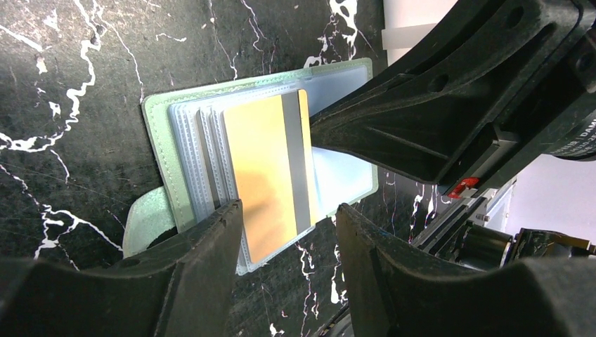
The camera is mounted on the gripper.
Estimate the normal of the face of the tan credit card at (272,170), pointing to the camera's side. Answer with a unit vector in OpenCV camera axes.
(0.69, 0.19, -0.70)
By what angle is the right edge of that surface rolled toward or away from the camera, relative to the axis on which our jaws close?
42° away from the camera
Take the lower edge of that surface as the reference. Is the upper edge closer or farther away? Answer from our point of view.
closer
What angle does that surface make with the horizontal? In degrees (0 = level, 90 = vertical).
1°
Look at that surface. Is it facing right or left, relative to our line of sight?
right
